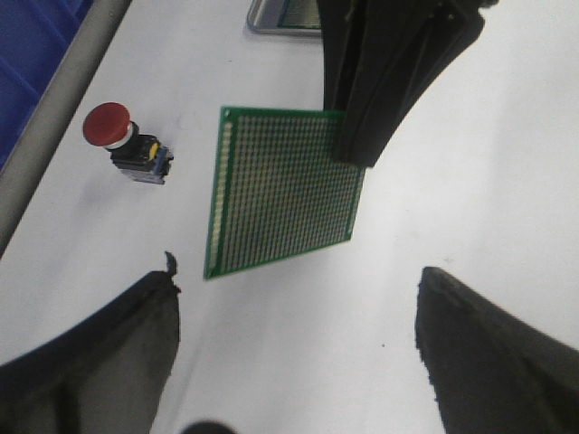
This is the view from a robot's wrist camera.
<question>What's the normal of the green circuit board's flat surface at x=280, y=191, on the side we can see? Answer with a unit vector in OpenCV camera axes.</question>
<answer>x=0.68, y=0.35, z=-0.65</answer>
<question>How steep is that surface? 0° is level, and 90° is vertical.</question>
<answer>71°</answer>
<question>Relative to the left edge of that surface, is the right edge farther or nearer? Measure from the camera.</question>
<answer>Farther</answer>
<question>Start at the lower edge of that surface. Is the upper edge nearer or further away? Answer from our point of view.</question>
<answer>Nearer</answer>
